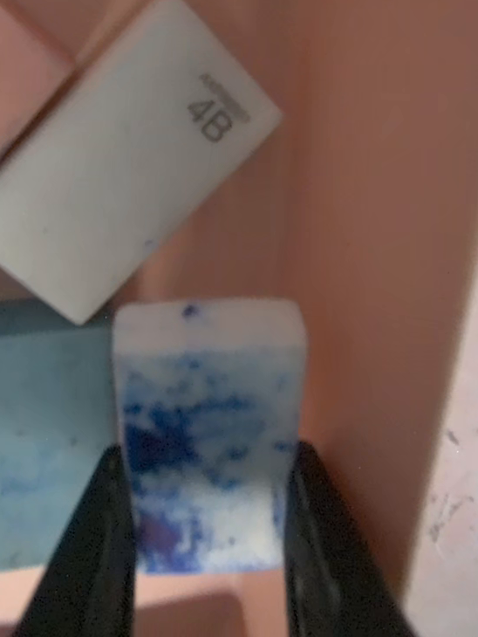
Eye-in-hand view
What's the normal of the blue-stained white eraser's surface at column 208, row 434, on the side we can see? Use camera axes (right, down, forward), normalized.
x=0.11, y=0.46, z=-0.88
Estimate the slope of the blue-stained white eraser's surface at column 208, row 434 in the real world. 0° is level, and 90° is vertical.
9 degrees.
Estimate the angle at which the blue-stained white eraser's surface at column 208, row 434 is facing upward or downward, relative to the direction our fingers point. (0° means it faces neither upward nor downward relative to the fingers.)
16 degrees up.
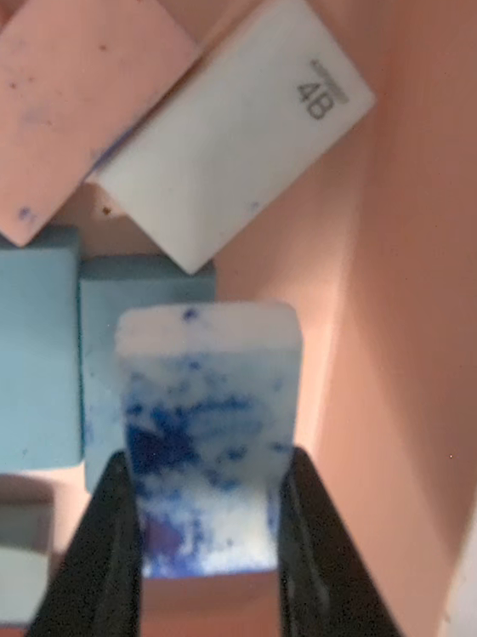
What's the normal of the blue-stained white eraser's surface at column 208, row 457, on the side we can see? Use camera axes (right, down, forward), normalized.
x=0.12, y=0.56, z=-0.82
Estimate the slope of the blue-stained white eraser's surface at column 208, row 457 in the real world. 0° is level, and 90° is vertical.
5 degrees.
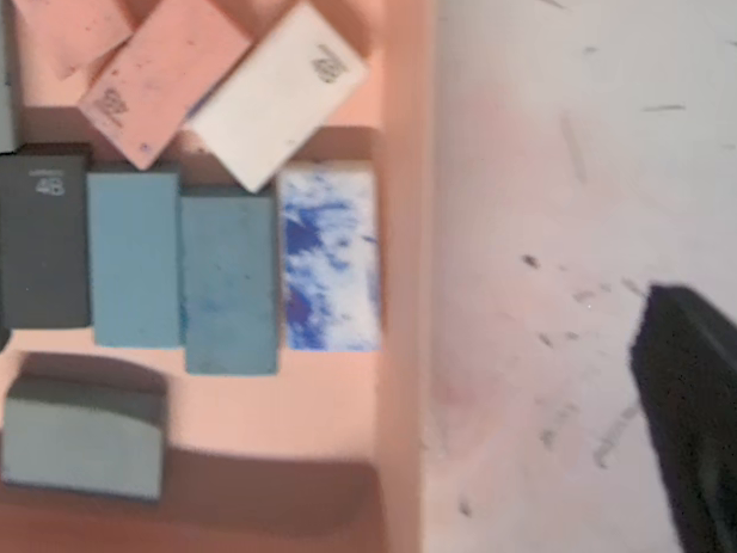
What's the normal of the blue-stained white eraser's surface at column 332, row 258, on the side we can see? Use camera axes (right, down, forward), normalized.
x=0.04, y=0.45, z=-0.89
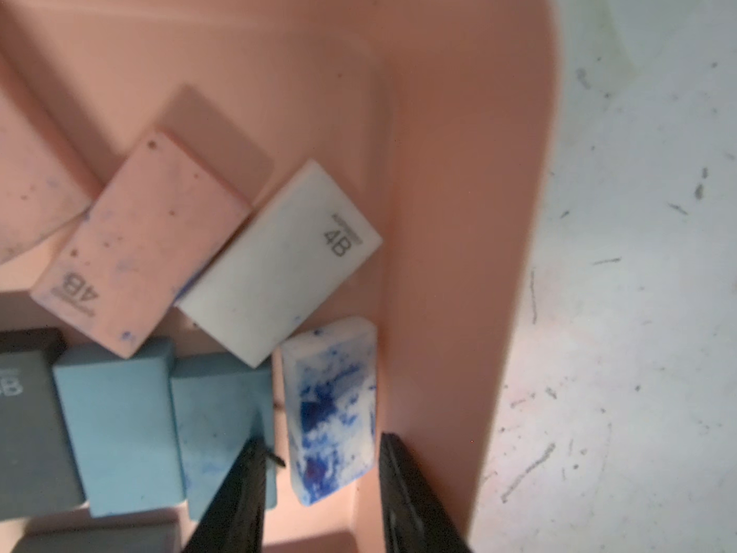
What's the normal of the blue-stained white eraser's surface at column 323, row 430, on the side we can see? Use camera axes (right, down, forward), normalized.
x=0.46, y=0.25, z=-0.85
